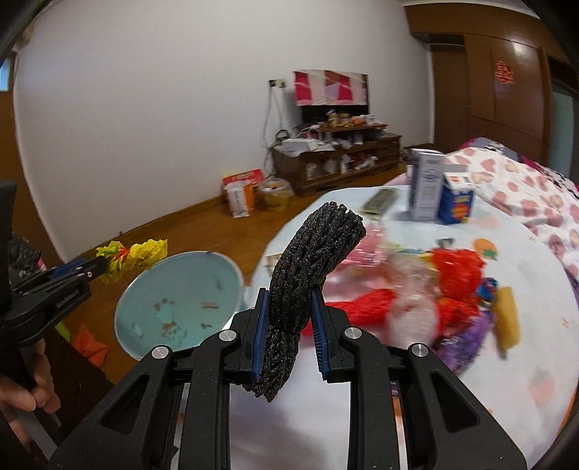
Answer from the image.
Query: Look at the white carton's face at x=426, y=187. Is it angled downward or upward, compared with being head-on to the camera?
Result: down
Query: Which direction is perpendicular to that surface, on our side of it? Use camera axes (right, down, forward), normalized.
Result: x=-0.09, y=0.54, z=-0.84
